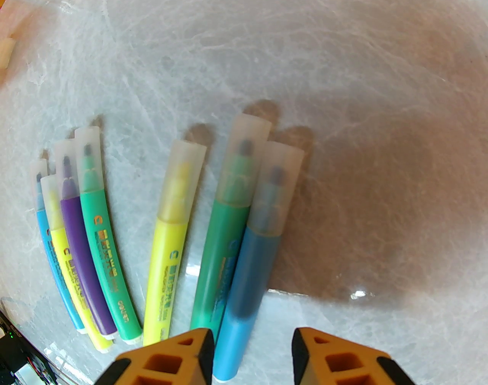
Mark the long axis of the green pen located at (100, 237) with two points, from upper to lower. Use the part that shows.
(87, 127) and (133, 344)
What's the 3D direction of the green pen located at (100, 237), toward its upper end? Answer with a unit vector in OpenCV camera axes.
x=-0.13, y=-0.99, z=-0.07
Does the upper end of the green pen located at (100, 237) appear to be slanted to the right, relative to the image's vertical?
Nope
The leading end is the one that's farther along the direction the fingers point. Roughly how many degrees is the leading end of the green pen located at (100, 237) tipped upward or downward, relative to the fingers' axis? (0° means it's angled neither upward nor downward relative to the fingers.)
69° up
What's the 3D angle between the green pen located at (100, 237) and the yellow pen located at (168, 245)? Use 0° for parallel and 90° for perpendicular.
23°
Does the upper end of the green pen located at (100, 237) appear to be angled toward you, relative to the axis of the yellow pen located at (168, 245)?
Nope
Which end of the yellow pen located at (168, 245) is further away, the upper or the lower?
Lower
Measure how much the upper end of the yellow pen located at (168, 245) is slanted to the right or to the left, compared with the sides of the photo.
9° right
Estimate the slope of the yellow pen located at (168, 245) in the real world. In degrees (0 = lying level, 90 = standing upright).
2°
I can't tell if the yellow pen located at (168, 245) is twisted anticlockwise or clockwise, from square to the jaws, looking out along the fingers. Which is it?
Clockwise
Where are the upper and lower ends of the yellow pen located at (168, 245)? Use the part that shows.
(189, 142) and (155, 347)
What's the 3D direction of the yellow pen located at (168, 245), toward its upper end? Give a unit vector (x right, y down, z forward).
x=0.26, y=-0.95, z=-0.15
